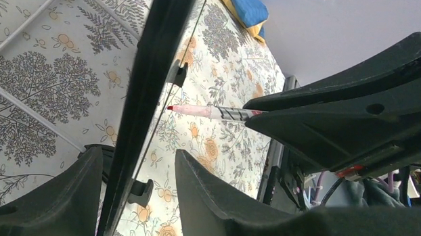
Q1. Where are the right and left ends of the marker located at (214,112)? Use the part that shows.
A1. (263,117) and (167,107)

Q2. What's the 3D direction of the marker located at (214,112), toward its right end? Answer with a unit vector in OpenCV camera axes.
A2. [0.98, 0.10, 0.14]

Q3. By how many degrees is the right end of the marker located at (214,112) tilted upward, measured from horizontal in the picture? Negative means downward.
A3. -5

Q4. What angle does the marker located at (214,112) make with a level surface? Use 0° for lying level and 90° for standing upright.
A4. 44°

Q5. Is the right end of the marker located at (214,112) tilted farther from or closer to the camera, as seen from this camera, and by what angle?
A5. 9° farther

